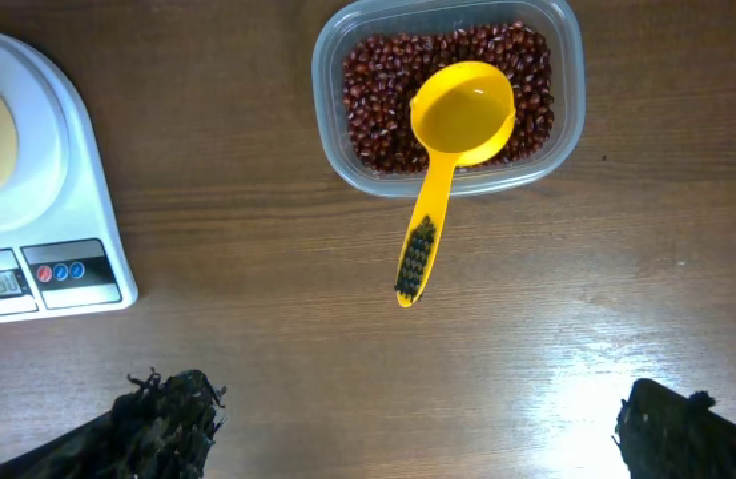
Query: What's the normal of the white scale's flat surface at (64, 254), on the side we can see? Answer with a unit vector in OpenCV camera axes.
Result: [-0.14, 0.28, -0.95]
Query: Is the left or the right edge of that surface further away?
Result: left
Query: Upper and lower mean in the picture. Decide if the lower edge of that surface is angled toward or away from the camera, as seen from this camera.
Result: away
